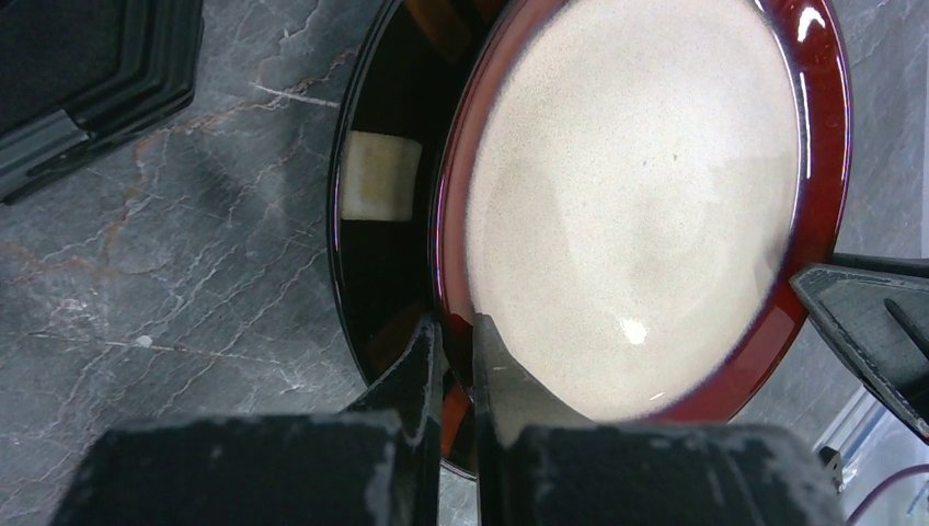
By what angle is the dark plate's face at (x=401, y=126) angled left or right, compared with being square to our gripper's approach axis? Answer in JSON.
{"direction": "right", "degrees": 30}

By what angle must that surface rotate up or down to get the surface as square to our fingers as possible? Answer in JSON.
{"turn": "down", "degrees": 32}

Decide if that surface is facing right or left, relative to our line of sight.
right

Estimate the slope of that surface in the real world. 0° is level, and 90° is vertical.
5 deg

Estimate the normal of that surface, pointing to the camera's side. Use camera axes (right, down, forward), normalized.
[0.43, 0.28, -0.86]

